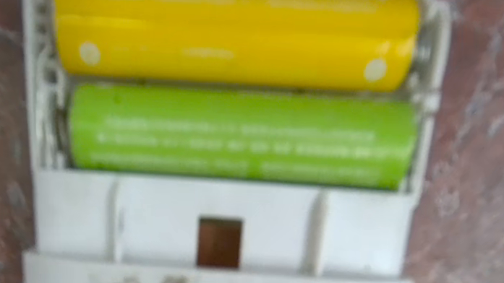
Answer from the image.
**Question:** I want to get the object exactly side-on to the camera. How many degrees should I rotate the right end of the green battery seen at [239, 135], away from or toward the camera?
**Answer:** Turn it 3° toward the camera

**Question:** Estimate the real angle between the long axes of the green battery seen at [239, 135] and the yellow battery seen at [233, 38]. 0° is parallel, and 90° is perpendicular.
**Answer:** 1°

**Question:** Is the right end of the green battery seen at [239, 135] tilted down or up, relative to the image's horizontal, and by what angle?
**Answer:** 5° down

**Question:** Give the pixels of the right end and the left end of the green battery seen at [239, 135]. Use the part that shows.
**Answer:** [414, 151] and [68, 120]

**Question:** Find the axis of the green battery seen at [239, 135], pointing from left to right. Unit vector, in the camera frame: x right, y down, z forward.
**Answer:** x=0.99, y=0.10, z=0.07

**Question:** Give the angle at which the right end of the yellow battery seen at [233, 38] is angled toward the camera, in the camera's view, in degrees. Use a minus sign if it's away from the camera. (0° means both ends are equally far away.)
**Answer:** -2

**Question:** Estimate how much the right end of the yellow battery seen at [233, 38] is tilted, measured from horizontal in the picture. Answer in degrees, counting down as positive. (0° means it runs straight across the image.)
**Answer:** 6

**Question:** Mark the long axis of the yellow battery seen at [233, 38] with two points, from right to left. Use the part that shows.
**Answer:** [413, 56] and [55, 21]

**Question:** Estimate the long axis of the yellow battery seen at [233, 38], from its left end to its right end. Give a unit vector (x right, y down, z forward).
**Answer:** x=0.99, y=0.10, z=0.08

